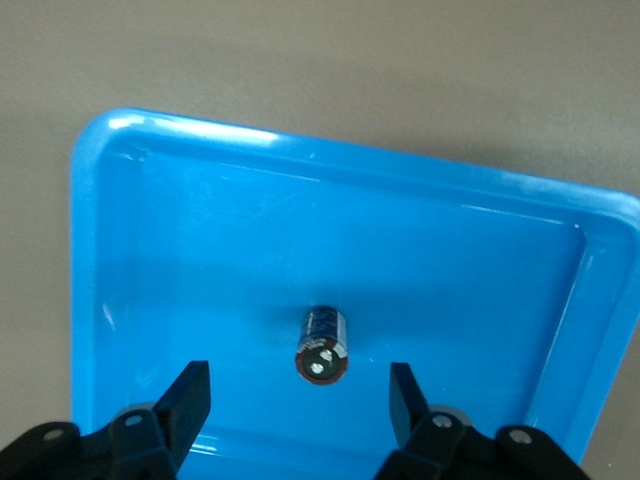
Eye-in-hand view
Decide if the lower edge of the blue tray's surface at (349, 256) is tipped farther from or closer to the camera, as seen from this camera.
Farther

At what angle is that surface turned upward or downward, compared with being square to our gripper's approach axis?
9 degrees down

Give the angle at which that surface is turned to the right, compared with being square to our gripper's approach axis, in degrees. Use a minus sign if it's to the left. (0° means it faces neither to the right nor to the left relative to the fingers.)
-1

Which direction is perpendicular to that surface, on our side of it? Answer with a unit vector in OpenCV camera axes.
x=-0.03, y=0.23, z=-0.97

